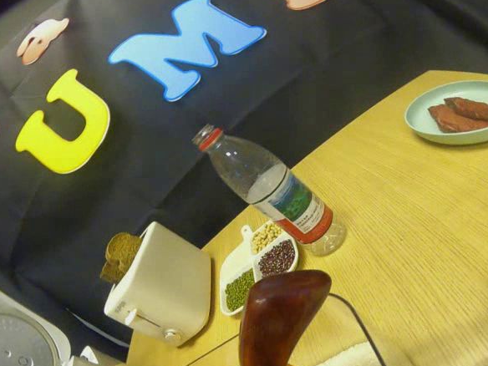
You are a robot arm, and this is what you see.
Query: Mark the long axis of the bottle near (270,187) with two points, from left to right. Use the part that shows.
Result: (200,130) and (336,248)
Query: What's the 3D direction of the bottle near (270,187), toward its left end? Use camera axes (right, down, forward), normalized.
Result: (-0.71, -0.69, -0.14)
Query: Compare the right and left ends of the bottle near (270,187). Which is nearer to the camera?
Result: left
